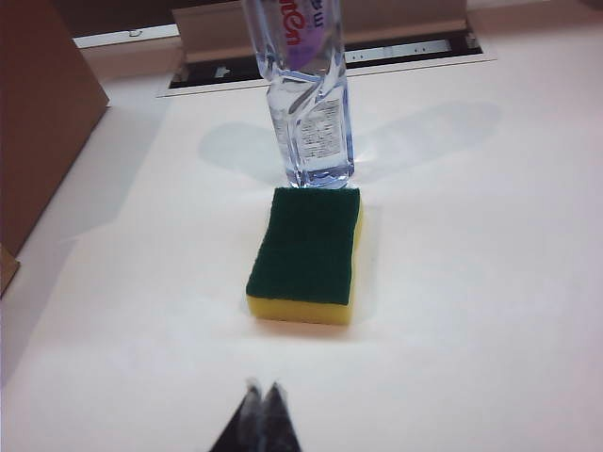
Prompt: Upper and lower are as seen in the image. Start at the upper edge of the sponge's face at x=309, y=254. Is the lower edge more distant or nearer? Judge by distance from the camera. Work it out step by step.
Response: Normal (right, down, forward): [-0.13, -0.63, -0.77]
Result: Nearer.

